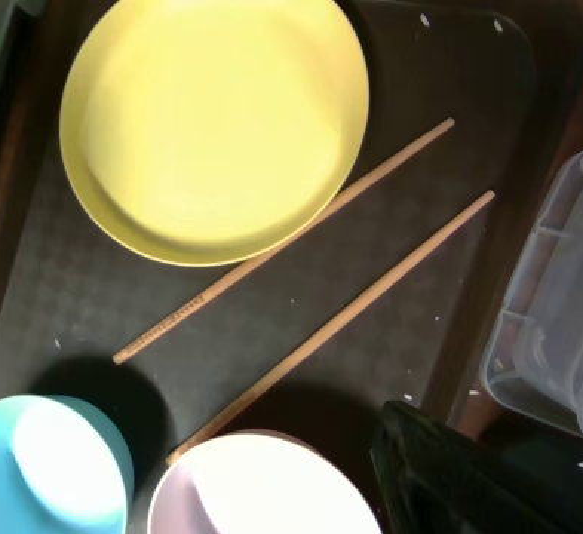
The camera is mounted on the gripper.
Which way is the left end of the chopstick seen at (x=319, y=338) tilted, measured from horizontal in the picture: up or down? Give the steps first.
Ends: left (x=168, y=463); right (x=492, y=192)
Result: down
